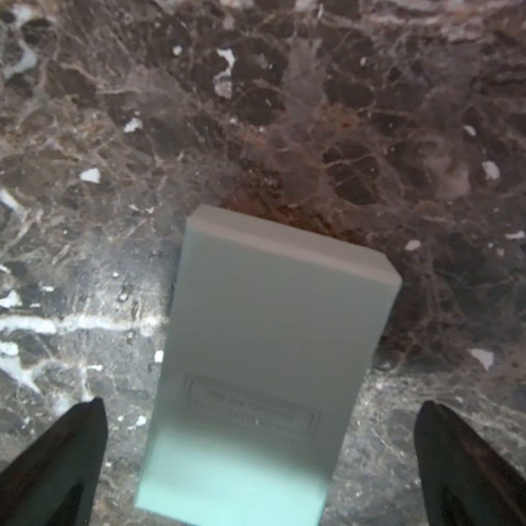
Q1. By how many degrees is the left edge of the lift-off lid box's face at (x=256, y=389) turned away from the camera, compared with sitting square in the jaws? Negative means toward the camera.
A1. 3

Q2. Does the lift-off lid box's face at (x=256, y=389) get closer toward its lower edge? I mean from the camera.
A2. no

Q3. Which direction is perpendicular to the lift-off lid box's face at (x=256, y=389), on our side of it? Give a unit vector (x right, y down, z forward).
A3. x=-0.05, y=0.34, z=-0.94

